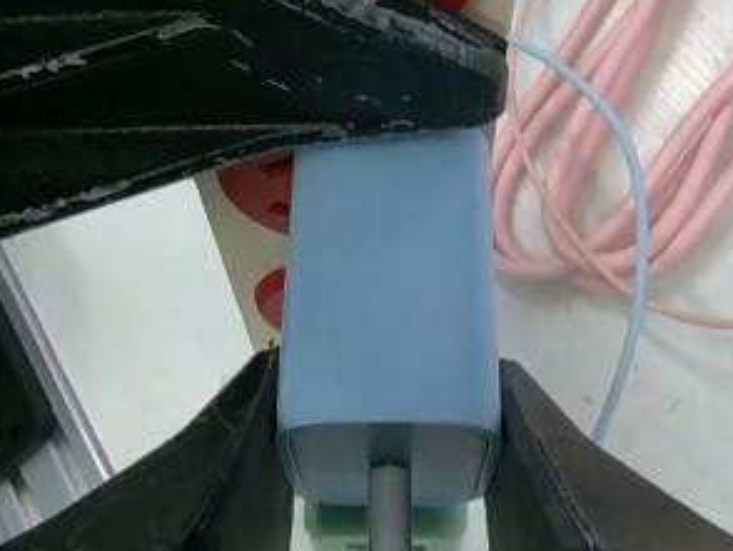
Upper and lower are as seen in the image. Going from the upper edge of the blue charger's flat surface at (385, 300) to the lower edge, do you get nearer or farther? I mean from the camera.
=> Nearer
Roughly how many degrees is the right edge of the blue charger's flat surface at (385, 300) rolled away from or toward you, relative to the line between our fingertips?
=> Toward by 2°
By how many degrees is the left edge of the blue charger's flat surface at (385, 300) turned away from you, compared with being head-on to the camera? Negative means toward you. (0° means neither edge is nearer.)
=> 3
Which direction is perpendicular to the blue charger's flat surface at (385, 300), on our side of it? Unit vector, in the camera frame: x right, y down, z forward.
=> x=-0.07, y=-0.27, z=-0.96
